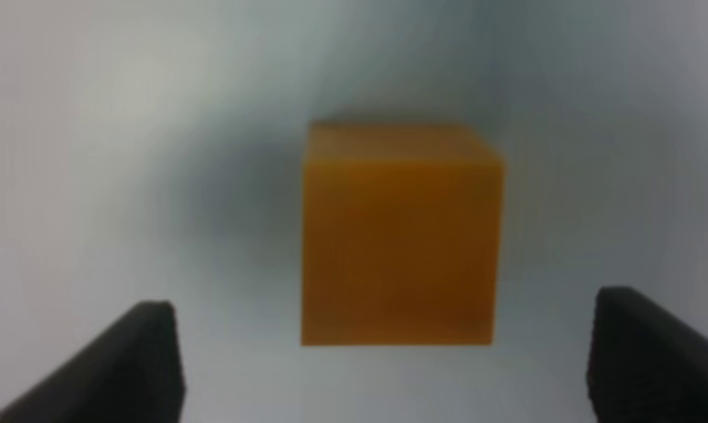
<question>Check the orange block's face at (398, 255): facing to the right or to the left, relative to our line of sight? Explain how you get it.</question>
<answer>Normal (right, down, forward): [0.07, 0.27, -0.96]
Result: Right.</answer>
